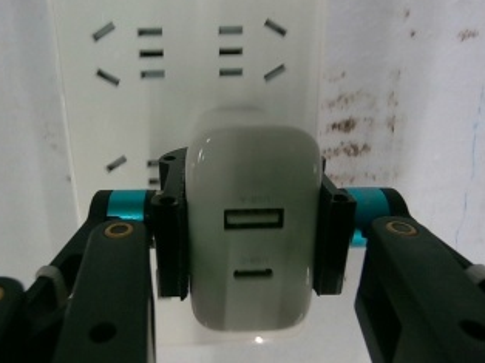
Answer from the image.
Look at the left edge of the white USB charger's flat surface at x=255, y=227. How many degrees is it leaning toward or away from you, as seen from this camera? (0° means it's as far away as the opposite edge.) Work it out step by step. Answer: Normal (right, down, forward): [0.15, 0.21, -0.97]
Result: Toward by 11°
